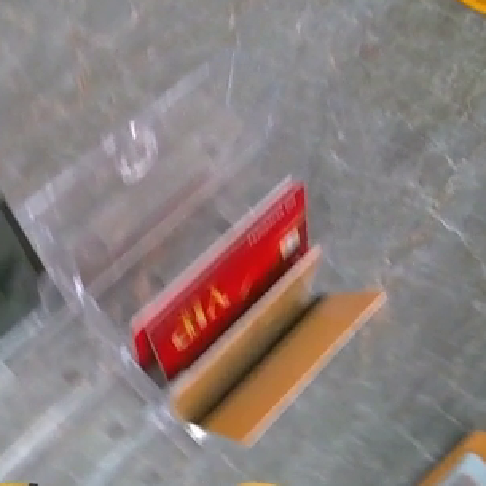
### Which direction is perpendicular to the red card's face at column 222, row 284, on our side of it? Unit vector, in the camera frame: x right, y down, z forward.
x=0.74, y=0.43, z=-0.52

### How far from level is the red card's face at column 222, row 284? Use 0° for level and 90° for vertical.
62 degrees

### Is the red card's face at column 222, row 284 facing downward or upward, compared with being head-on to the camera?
Downward

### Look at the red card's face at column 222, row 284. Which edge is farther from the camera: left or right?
The right edge

